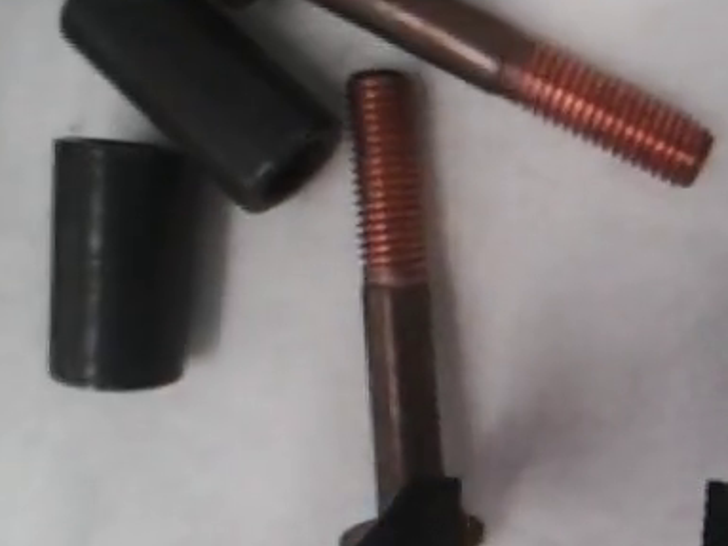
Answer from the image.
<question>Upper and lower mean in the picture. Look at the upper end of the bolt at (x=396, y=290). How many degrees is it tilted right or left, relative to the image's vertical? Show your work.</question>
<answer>Ends: upper (x=383, y=71); lower (x=407, y=508)
Result: Left by 3 degrees.</answer>
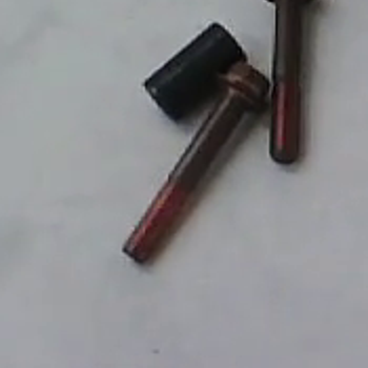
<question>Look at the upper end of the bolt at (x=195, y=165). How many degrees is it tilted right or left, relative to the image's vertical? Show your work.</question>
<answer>Ends: upper (x=256, y=69); lower (x=134, y=261)
Result: Right by 32 degrees.</answer>
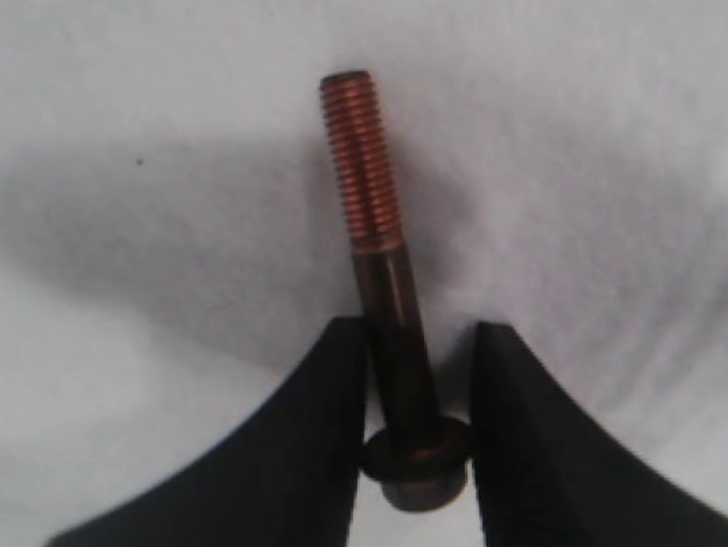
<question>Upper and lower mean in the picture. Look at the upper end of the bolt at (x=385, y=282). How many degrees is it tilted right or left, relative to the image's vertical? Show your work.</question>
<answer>Ends: upper (x=345, y=72); lower (x=427, y=510)
Result: Left by 11 degrees.</answer>
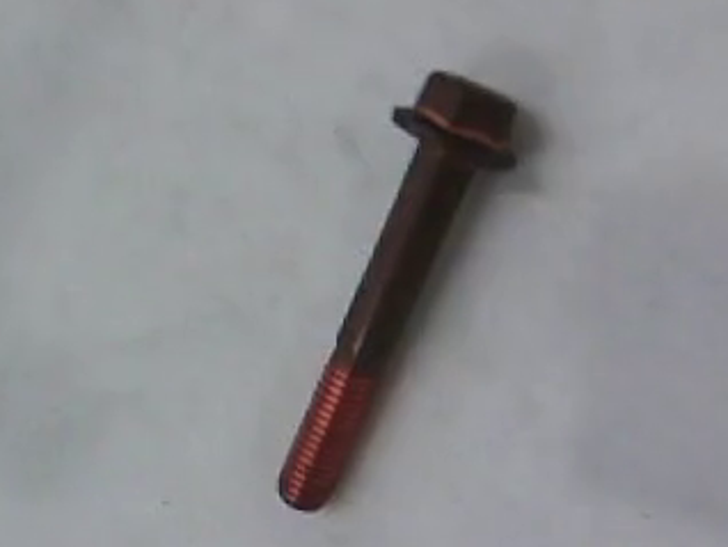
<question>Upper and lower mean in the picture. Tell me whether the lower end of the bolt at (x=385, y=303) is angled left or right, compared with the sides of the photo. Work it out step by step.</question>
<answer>Ends: lower (x=297, y=509); upper (x=478, y=83)
Result: Left.</answer>
